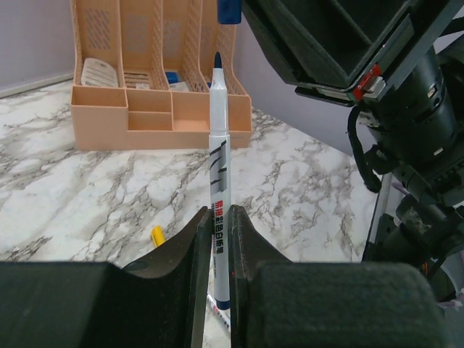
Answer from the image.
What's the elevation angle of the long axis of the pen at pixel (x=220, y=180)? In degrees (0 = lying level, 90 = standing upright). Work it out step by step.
Ends: lower (x=221, y=310); upper (x=219, y=52)
Axis, upper to lower (right, down, forward): x=0.00, y=0.99, z=0.14
Up: x=0.23, y=-0.72, z=-0.65
Result: 54°.
